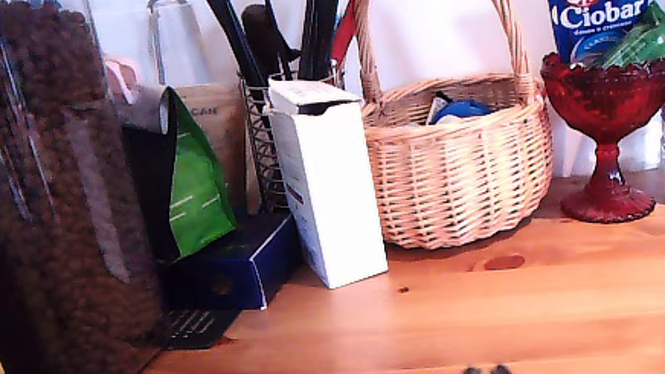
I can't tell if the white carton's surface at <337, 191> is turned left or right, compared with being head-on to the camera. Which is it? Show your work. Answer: Normal (right, down, forward): (0.31, 0.29, -0.91)
Result: Right
